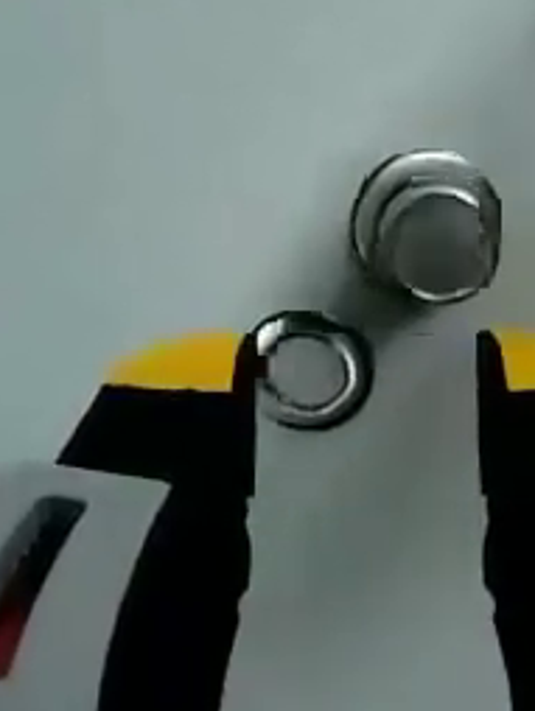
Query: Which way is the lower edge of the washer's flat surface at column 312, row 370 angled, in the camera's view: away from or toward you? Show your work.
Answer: Normal (right, down, forward): (-0.20, 0.28, -0.94)
Result: Away.
